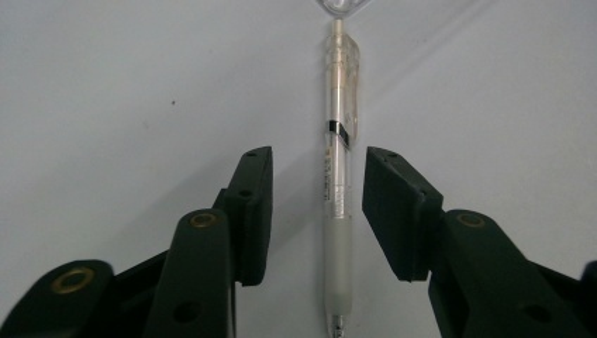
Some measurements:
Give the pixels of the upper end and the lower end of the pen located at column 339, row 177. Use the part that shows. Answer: column 343, row 20 and column 334, row 337
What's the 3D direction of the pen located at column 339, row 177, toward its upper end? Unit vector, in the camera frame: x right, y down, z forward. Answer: (0.05, -0.99, 0.15)
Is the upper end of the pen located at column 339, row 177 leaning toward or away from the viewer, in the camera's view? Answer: away from the viewer
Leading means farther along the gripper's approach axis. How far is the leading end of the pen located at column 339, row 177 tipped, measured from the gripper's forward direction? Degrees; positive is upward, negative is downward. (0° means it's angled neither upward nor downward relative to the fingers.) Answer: 64
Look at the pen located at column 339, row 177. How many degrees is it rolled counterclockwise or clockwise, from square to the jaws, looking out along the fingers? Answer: 3 deg clockwise
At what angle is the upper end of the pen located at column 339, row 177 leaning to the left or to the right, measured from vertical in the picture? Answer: 2 deg to the right
